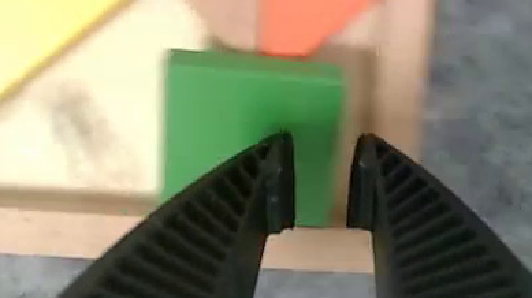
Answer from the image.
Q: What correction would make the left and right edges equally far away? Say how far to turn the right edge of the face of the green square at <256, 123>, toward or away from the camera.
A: turn it 1 degree toward the camera
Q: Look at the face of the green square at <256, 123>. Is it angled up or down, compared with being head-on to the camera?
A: down
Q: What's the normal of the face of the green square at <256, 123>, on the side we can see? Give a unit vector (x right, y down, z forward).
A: x=0.02, y=0.34, z=-0.94
